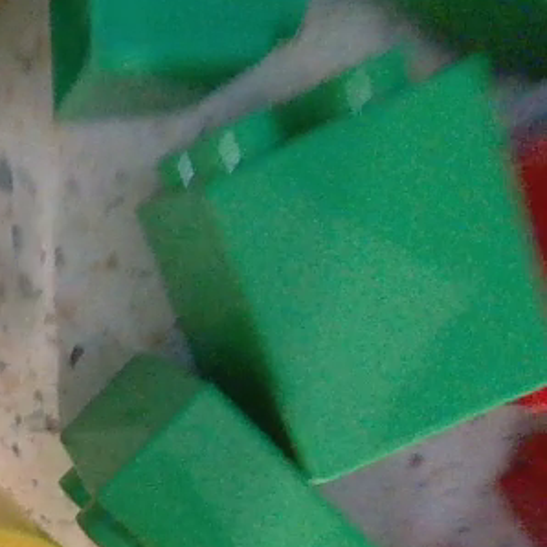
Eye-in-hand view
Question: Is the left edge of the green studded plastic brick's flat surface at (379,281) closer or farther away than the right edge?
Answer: Closer

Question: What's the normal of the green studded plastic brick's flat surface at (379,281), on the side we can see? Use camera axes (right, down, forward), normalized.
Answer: x=0.40, y=0.02, z=-0.92

